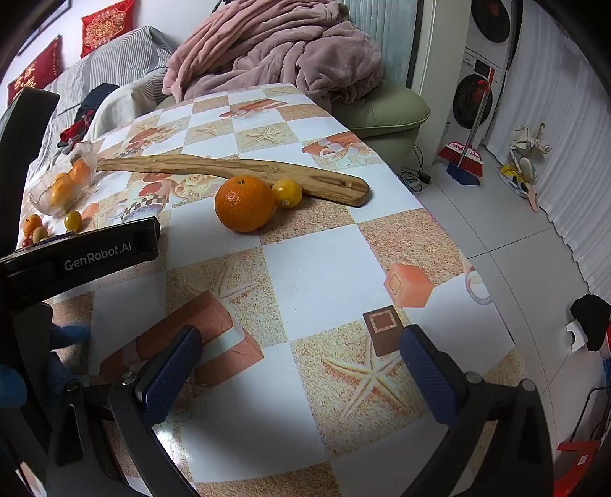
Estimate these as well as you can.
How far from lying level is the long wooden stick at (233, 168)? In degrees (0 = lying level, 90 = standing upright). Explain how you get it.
Ends: right (369, 192); left (97, 165)
Axis, left to right (right, down, forward): (0.95, 0.24, -0.18)
Up: (0.01, -0.61, -0.79)
Result: 0°.

